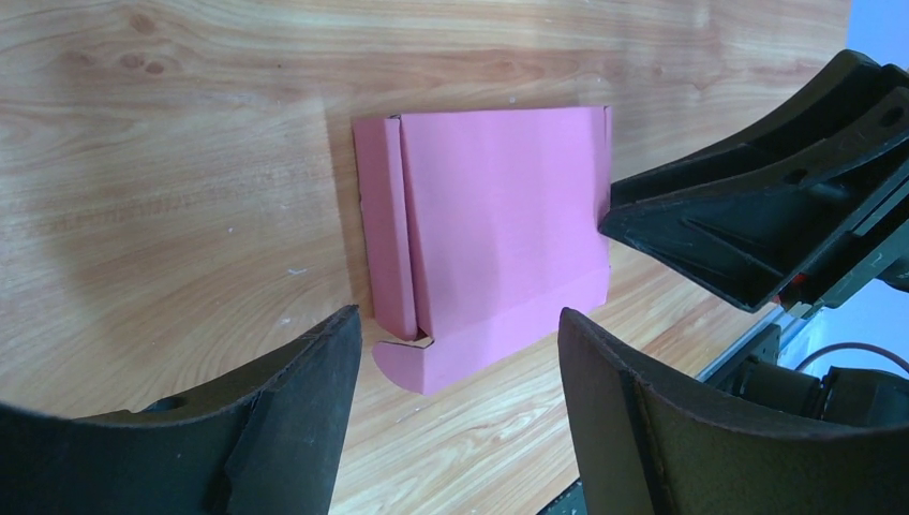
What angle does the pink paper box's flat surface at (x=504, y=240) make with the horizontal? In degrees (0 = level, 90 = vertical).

4°

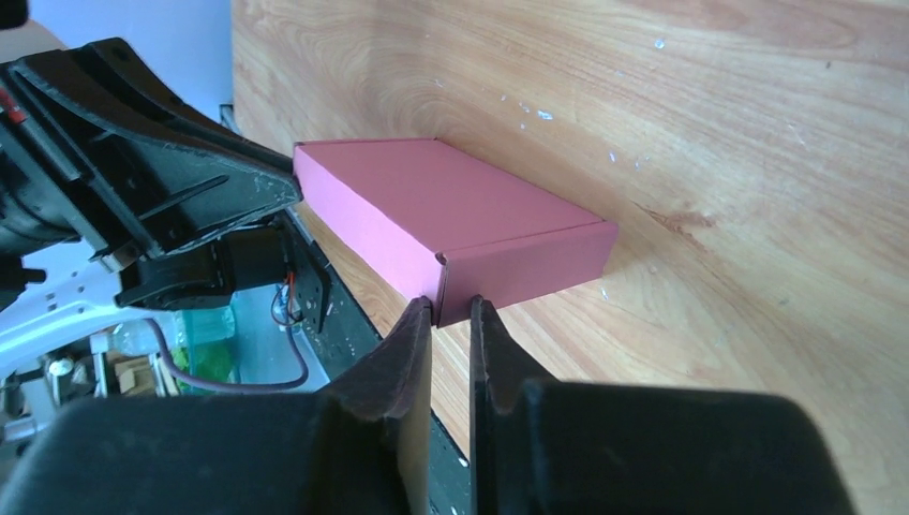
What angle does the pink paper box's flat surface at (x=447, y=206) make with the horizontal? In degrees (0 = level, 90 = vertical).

88°

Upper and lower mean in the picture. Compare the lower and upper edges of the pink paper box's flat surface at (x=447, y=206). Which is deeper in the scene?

upper

